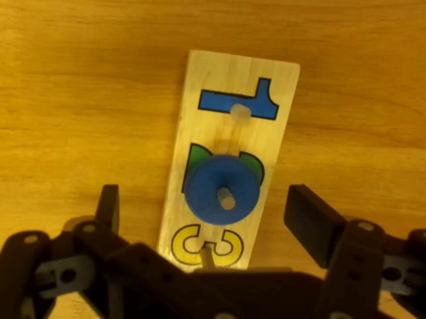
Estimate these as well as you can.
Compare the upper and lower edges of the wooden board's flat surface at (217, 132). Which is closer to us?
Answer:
the upper edge
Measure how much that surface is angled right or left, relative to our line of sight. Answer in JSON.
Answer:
{"direction": "right", "degrees": 11}
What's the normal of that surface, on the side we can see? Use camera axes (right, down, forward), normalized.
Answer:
[0.18, 0.29, -0.94]
